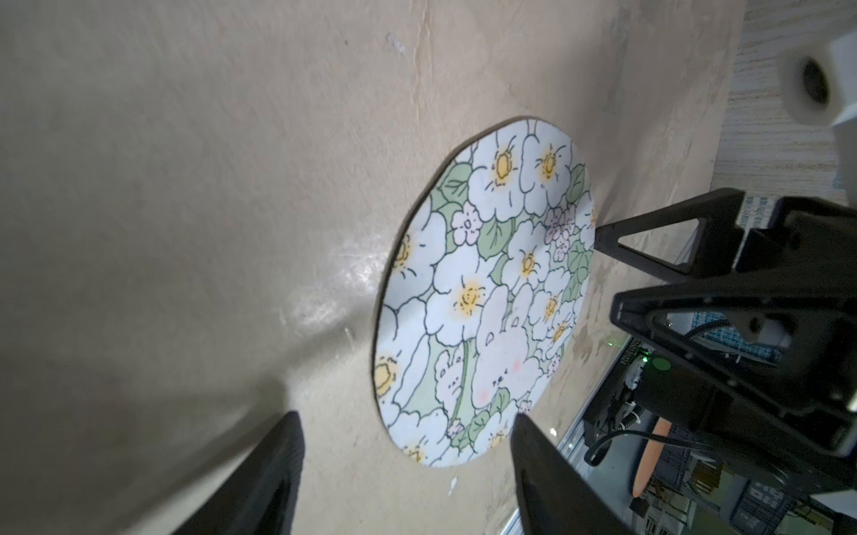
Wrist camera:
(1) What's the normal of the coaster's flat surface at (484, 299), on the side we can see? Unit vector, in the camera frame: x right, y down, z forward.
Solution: [0.63, 0.26, -0.74]
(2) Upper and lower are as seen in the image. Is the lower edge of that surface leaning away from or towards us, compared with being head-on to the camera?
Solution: Away.
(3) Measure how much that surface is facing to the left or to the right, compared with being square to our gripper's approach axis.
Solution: 38° right.
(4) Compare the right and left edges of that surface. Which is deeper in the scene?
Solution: Right.
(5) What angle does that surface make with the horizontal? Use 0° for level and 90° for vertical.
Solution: 0°.
